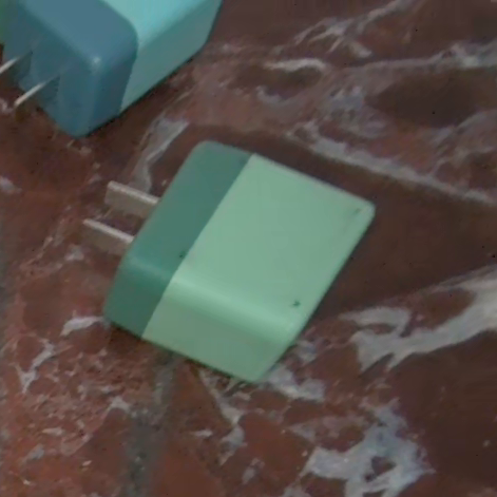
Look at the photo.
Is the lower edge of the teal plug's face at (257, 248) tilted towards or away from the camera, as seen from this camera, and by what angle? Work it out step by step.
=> Normal (right, down, forward): (0.31, -0.54, -0.79)
Result: Towards the camera by 34°.
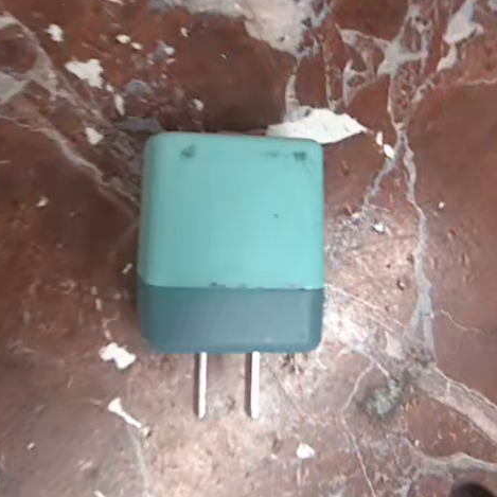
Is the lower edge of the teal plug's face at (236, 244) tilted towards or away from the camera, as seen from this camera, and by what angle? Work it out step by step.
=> Normal (right, down, forward): (0.26, 0.11, -0.96)
Result: Away from the camera by 6°.
